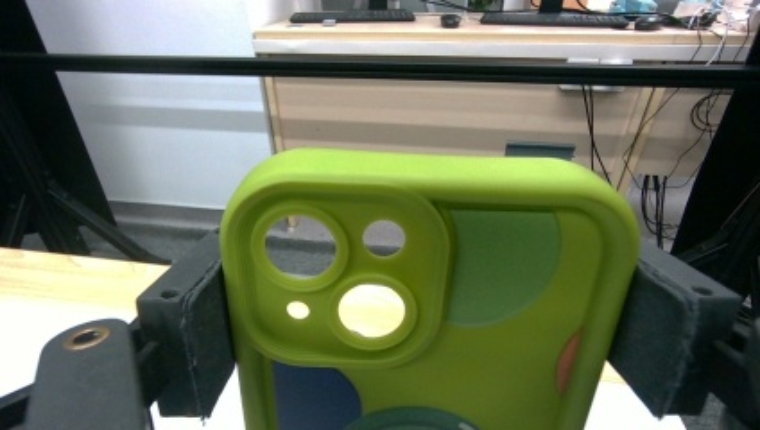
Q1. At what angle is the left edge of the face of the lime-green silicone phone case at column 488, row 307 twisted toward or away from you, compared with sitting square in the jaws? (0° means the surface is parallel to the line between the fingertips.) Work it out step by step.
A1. Normal (right, down, forward): x=0.00, y=0.37, z=-0.93
Line between the fingertips: x=1.00, y=0.01, z=0.01
Result: 0°

